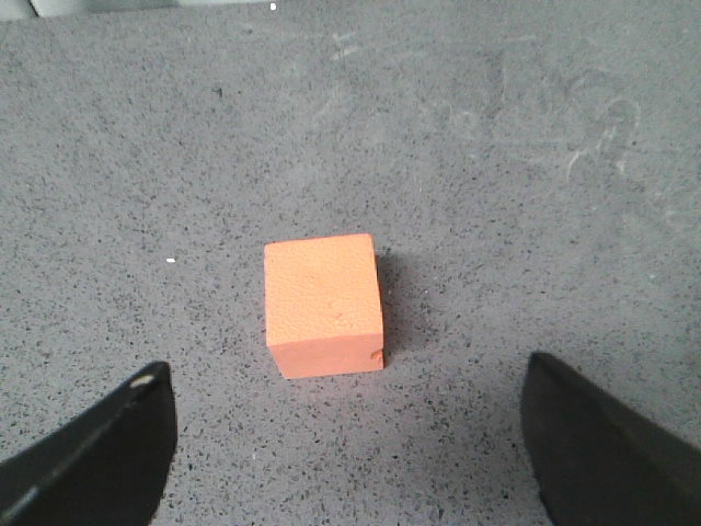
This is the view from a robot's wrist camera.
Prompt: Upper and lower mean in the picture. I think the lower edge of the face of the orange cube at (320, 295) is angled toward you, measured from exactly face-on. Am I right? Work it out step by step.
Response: Normal (right, down, forward): x=-0.04, y=-0.47, z=-0.88
Result: Yes

